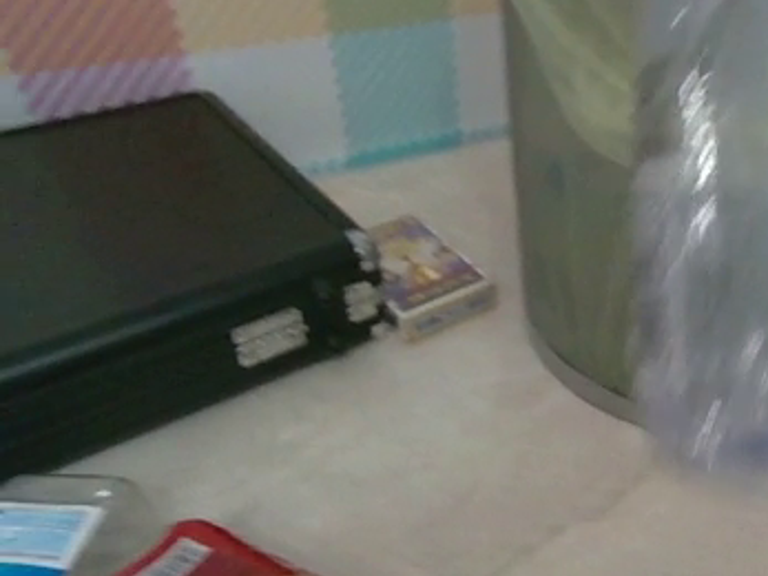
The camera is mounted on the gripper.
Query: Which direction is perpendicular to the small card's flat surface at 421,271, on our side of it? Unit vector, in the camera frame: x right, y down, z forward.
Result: x=-0.08, y=-0.79, z=-0.60
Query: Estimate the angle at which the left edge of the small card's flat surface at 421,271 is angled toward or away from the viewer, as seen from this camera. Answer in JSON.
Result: {"direction": "away", "degrees": 6}
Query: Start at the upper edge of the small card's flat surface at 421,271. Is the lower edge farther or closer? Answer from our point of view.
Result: Closer.
